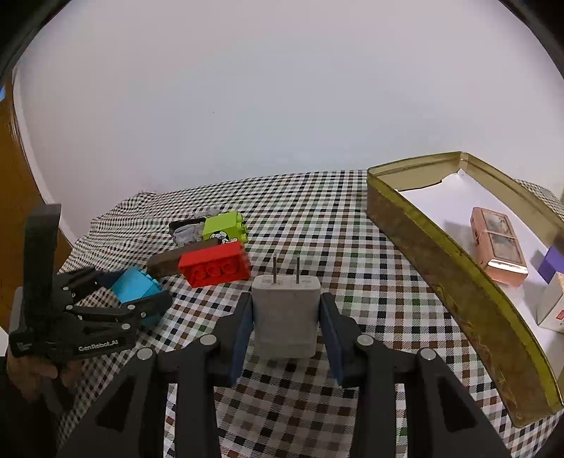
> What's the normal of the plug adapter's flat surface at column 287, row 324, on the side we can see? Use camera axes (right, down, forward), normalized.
x=-0.06, y=0.07, z=-1.00
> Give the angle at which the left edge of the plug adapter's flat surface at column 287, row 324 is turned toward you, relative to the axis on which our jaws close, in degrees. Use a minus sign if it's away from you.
-3
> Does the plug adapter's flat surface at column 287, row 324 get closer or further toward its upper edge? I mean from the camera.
Closer
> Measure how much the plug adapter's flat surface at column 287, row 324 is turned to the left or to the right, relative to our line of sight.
To the left by 2 deg
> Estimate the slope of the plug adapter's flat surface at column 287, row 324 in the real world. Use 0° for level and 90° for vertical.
57 deg
